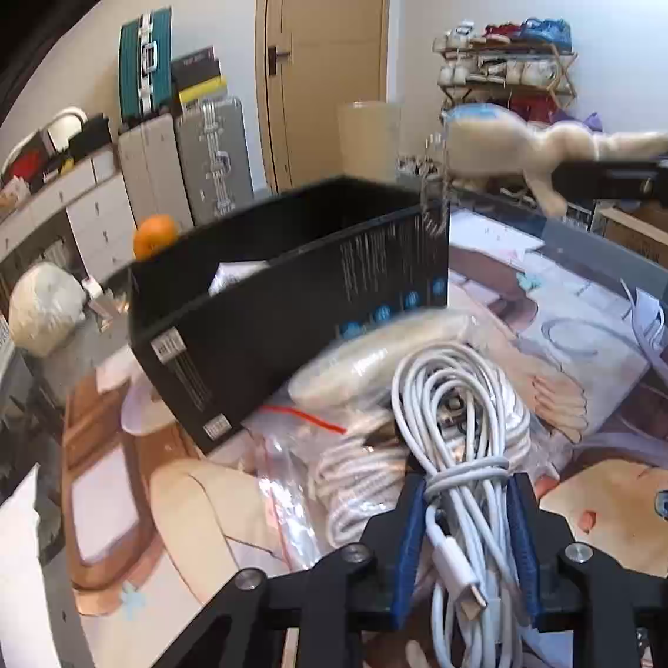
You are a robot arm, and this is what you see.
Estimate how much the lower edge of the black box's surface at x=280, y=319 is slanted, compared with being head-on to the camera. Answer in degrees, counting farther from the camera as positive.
25
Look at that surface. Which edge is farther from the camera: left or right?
the right edge
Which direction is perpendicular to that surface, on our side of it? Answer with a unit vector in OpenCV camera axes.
[0.52, 0.42, -0.74]
